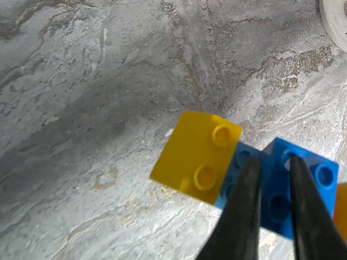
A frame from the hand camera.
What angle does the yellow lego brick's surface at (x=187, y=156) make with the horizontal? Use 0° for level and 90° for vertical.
42°.
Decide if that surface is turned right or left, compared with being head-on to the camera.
Left.
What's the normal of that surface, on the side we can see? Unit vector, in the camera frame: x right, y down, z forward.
x=-0.56, y=-0.10, z=-0.82
